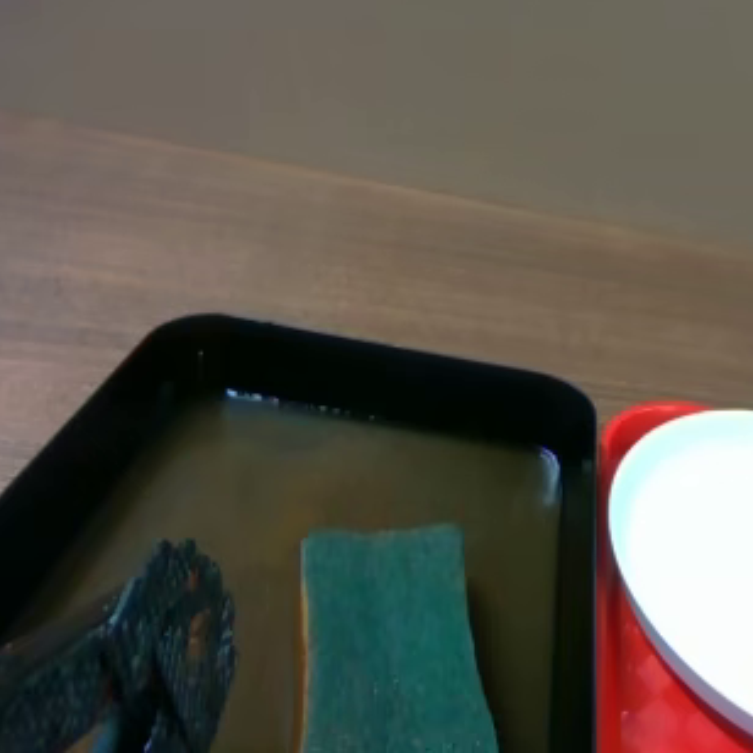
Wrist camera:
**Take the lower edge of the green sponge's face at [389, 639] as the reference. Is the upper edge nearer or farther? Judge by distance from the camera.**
Farther.

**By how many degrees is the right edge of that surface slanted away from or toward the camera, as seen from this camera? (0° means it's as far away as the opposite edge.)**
Away by 4°.

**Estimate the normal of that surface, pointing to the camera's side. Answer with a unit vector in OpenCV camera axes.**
(0.07, -0.79, -0.61)

